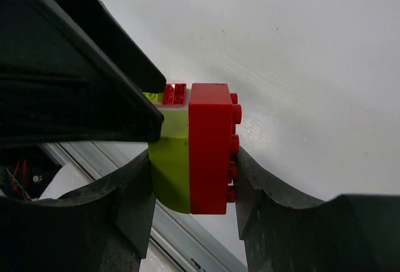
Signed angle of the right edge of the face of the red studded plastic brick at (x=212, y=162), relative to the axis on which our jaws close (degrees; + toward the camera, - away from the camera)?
2
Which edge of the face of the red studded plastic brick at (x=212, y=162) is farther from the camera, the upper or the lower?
Lower.
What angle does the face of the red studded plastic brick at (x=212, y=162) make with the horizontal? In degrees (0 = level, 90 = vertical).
37 degrees.
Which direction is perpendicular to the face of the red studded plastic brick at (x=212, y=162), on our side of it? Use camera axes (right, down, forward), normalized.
(-0.06, 0.46, -0.89)
